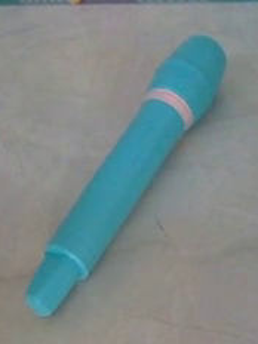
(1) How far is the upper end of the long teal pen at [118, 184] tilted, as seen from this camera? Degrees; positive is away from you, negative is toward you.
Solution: 34
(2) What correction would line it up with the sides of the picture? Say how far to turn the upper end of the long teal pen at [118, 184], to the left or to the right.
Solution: turn it 34° left
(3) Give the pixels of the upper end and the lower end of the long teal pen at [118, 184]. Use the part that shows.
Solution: [214, 40] and [33, 311]
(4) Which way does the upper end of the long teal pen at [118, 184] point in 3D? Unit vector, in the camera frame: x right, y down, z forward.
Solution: [0.48, -0.69, 0.54]
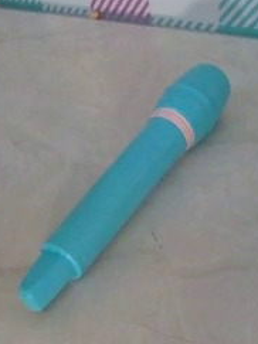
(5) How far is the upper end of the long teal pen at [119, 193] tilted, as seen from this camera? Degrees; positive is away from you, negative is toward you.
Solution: 34
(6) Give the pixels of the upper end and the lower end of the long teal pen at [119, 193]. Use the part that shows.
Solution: [223, 71] and [24, 305]
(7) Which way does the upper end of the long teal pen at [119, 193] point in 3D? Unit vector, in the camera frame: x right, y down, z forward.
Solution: [0.55, -0.63, 0.55]
